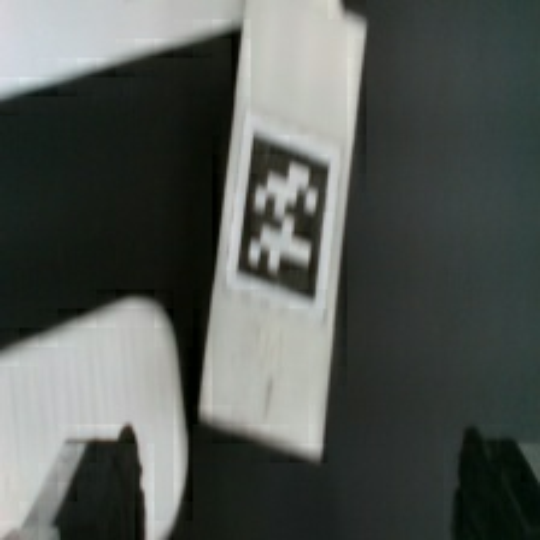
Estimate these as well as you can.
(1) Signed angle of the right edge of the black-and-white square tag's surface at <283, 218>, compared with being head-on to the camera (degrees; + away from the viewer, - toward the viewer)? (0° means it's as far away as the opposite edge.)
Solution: 5
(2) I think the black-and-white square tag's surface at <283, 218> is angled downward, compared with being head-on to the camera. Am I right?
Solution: no
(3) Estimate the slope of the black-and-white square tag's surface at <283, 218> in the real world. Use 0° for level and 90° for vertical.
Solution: 4 degrees
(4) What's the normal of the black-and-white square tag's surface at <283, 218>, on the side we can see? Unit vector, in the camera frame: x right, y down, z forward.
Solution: (0.06, -0.13, -0.99)
